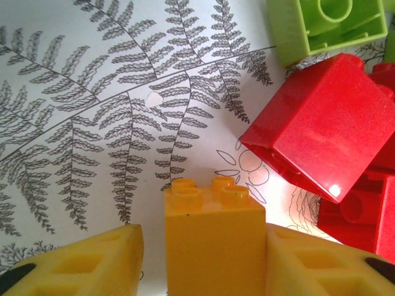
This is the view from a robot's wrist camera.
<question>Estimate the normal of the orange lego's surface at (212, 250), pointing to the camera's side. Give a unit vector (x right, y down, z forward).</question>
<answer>[0.14, 0.11, -0.98]</answer>
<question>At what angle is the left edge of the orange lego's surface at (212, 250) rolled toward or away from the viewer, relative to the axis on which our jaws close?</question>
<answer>8 degrees toward the viewer</answer>
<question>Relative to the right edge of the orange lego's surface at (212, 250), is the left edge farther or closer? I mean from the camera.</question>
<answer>closer</answer>
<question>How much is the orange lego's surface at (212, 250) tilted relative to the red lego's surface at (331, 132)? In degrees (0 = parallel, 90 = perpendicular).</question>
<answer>3 degrees</answer>
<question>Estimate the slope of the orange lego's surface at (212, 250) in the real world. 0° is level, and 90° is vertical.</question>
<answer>2 degrees</answer>
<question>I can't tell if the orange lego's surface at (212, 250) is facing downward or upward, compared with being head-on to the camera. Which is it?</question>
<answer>downward</answer>
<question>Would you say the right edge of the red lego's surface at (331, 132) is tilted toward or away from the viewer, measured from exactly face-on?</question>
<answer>away from the viewer</answer>
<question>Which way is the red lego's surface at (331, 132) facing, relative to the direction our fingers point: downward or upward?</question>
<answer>upward</answer>
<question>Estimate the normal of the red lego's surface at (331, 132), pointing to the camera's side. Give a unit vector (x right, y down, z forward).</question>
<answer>[0.12, 0.07, -0.99]</answer>
